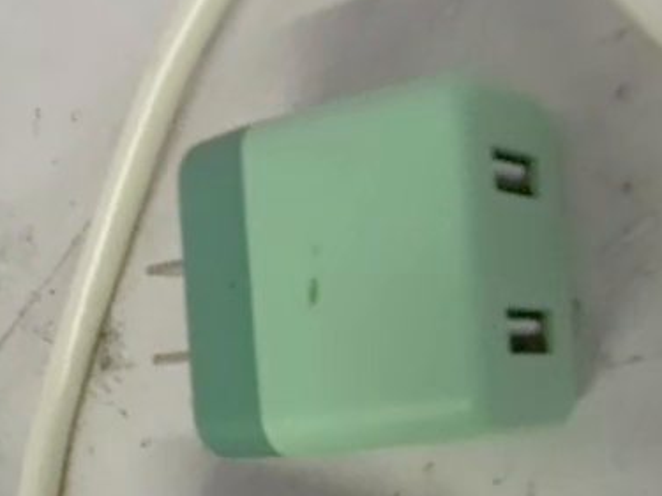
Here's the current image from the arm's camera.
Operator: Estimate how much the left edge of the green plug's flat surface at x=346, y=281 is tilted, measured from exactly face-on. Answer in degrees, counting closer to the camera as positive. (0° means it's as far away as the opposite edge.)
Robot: -34
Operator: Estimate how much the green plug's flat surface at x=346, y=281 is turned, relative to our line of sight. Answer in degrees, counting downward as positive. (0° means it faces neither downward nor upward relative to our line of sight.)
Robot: -4
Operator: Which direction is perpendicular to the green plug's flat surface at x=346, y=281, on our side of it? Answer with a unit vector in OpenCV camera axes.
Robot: x=-0.57, y=-0.07, z=-0.82
